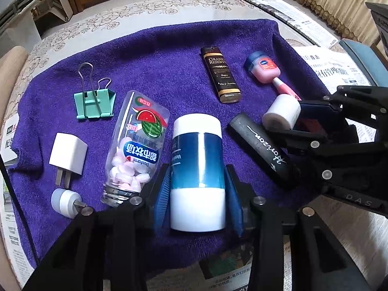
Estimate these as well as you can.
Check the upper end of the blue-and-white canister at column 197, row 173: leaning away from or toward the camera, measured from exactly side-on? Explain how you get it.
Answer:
Ends: upper column 197, row 113; lower column 198, row 231
Axis, lower to upper (right, down, forward): (0.00, -0.94, 0.35)
Result: Away
